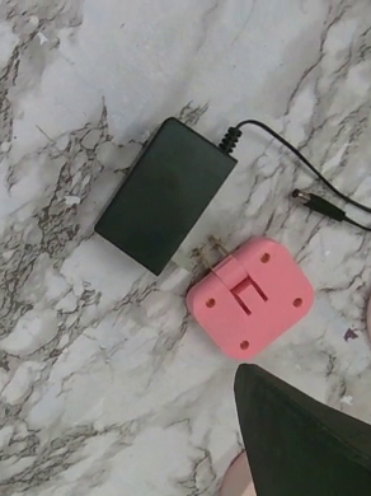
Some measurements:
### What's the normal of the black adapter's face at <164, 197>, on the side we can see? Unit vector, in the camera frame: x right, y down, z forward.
[0.15, 0.11, -0.98]

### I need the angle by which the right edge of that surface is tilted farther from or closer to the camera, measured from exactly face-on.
6 deg farther

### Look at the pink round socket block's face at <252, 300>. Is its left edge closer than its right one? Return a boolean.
True

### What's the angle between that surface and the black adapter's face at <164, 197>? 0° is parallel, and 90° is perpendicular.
8 deg

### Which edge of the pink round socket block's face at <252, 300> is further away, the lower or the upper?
Lower

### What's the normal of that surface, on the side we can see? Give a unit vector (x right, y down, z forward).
[0.25, 0.19, -0.95]

